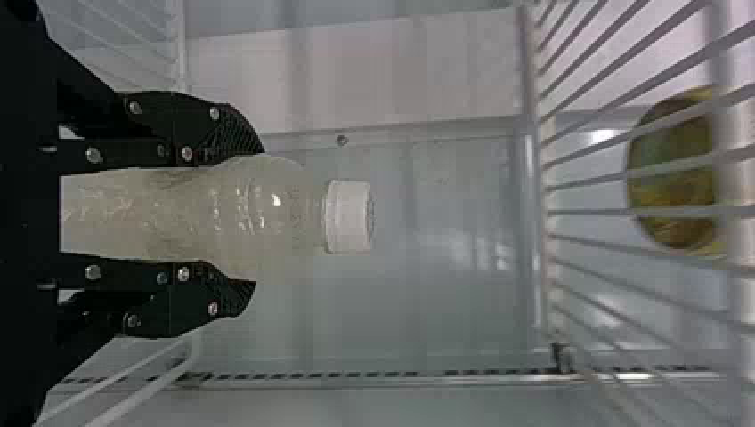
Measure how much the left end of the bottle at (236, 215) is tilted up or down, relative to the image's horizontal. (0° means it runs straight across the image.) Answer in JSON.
{"direction": "up", "degrees": 1}
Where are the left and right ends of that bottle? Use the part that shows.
(61, 213) and (373, 217)
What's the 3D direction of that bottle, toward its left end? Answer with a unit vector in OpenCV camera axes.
[-0.99, -0.02, -0.10]
